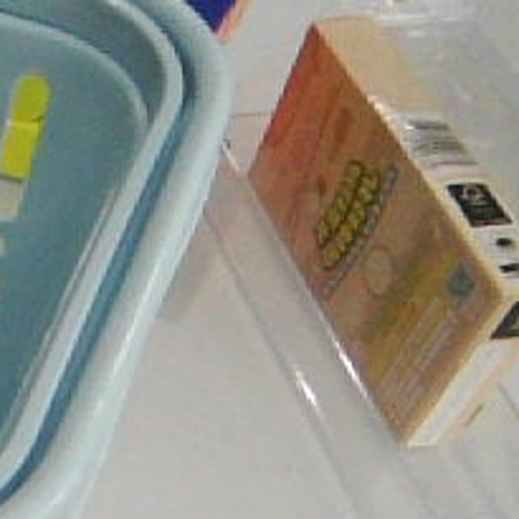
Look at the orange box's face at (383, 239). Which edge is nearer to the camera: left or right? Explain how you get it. Normal (right, down, forward): x=-0.87, y=0.05, z=-0.49
Result: the right edge
